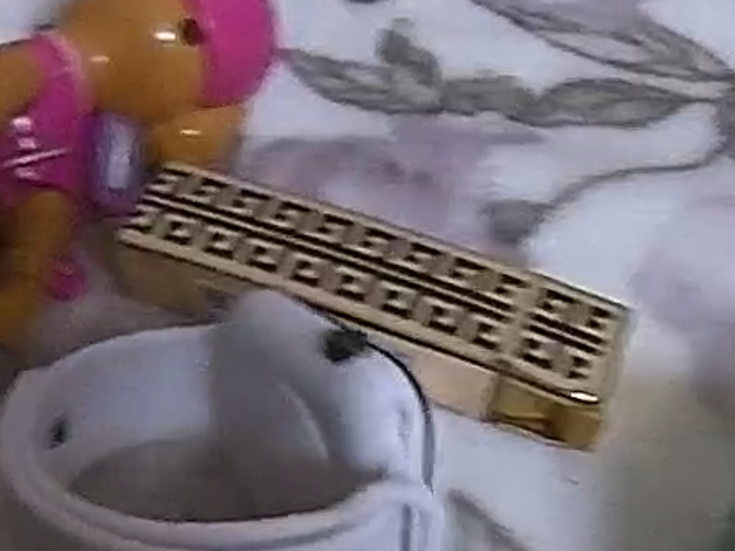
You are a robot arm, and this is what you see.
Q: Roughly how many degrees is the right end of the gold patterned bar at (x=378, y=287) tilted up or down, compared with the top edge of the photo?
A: 22° down
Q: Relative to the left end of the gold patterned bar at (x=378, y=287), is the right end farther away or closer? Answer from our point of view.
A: closer
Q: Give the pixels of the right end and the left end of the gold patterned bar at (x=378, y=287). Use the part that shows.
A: (x=623, y=396) and (x=127, y=193)
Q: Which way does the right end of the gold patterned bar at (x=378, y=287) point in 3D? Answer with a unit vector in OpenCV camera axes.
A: (0.90, 0.36, -0.23)
